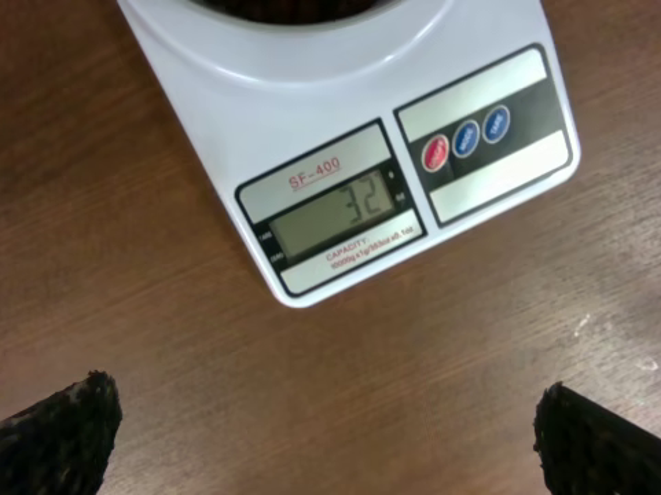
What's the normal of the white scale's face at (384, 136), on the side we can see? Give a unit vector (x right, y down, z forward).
(0.12, 0.27, -0.96)

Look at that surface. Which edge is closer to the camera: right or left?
left

